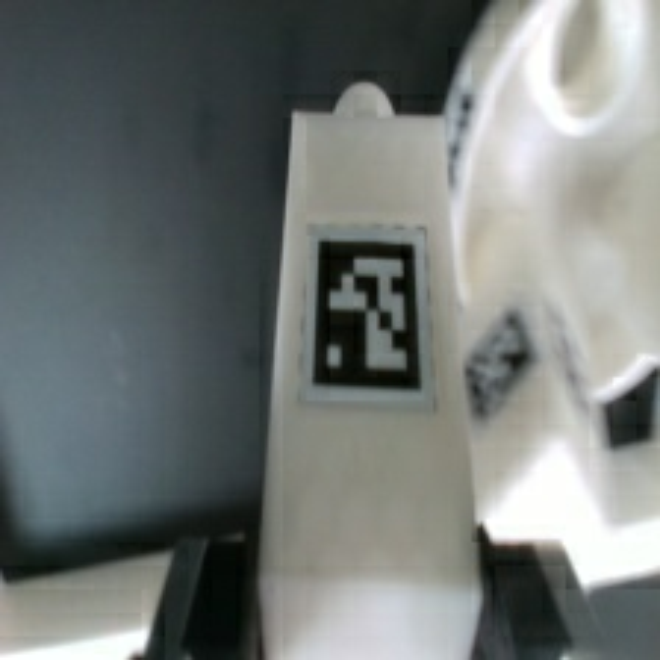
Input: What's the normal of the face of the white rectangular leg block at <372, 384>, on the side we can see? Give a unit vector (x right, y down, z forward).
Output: (0.03, -0.51, -0.86)
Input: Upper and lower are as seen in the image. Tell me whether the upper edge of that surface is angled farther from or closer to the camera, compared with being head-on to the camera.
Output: farther from the camera
